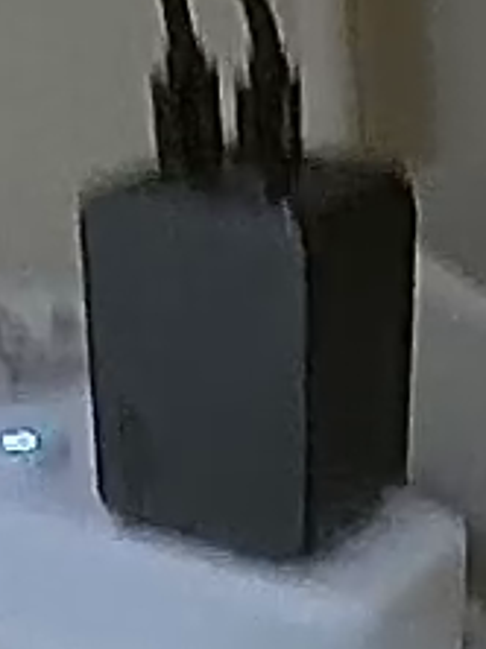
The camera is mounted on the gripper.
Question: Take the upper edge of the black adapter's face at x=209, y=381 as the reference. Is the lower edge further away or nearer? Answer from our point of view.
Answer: further away

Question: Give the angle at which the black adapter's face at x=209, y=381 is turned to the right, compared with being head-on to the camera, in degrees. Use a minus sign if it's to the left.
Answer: -29

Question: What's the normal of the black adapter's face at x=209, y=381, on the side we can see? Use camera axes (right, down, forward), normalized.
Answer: x=-0.44, y=0.33, z=-0.84

